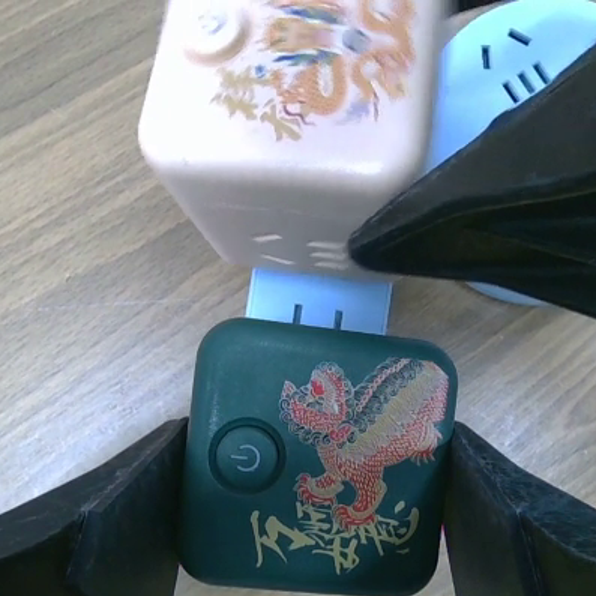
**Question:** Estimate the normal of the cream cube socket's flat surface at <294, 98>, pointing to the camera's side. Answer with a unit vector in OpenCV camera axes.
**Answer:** x=-0.06, y=-0.24, z=-0.97

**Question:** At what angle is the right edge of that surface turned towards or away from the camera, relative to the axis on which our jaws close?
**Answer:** 1 degree away.

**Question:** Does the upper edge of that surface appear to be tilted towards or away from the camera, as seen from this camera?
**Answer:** Away.

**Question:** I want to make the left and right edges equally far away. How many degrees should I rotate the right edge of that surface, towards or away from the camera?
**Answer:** Turn it 4 degrees away from the camera.

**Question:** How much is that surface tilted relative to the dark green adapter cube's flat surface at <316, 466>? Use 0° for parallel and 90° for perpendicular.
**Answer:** 7 degrees.

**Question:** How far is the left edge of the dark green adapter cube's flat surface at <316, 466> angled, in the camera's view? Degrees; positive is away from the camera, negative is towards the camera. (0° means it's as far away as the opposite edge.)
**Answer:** -2

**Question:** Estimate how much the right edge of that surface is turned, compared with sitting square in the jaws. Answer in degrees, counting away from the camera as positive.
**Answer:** 5

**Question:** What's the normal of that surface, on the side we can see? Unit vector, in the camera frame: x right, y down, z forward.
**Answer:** x=0.01, y=-0.14, z=-0.99

